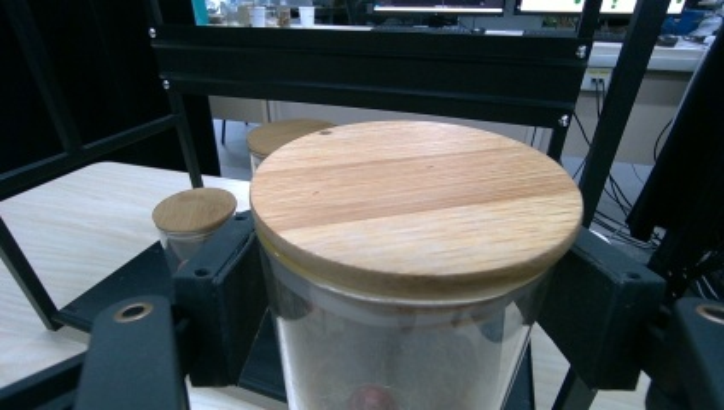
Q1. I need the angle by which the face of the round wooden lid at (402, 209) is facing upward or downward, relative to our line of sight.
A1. up by 57 degrees

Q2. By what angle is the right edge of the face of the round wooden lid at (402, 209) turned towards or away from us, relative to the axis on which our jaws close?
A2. 0 degrees

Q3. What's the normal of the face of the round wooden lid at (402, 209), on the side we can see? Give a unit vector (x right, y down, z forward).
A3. (0.01, -0.84, -0.54)

